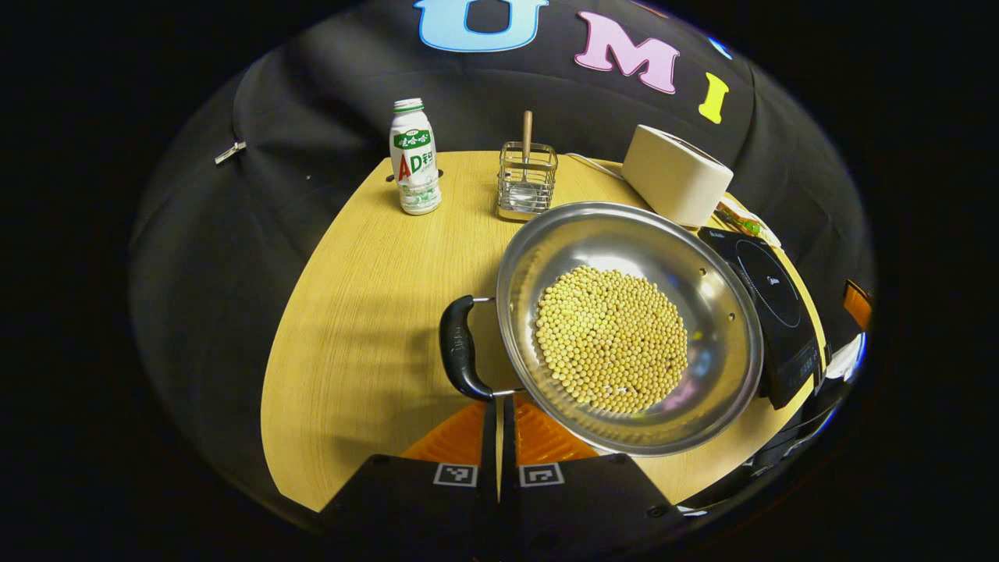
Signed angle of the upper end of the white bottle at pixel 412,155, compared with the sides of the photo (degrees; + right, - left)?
-8

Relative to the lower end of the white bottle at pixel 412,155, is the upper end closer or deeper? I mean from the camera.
Closer.

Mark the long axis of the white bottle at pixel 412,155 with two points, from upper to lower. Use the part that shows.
406,99 and 423,214

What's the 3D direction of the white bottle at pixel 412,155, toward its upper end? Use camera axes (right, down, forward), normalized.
[-0.02, -0.73, -0.69]

